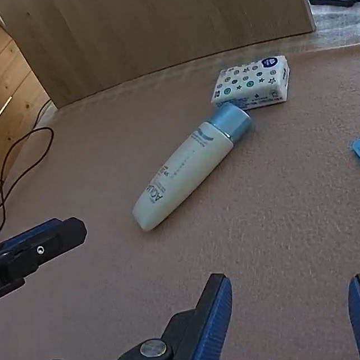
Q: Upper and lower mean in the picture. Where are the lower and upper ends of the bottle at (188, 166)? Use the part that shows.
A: (138, 225) and (241, 109)
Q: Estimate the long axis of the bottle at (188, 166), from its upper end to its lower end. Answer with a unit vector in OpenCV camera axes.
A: x=-0.66, y=0.75, z=0.04
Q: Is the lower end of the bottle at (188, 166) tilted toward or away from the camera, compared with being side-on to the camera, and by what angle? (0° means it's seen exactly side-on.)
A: 0°
